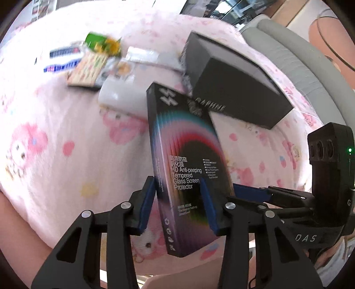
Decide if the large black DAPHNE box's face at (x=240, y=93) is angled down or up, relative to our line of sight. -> Down
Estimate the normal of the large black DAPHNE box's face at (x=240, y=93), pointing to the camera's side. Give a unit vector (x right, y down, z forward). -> (0.06, 0.83, -0.55)
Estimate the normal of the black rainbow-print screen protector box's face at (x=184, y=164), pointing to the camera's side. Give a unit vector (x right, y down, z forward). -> (0.57, -0.42, -0.71)
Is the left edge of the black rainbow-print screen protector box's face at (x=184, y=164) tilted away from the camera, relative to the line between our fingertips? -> Nope
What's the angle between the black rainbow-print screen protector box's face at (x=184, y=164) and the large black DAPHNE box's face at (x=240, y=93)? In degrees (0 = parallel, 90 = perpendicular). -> 86 deg
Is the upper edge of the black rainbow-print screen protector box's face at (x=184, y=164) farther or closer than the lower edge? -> Farther
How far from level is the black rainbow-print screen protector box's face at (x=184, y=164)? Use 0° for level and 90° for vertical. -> 8 deg
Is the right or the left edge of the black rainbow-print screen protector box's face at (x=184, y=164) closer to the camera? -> The left edge
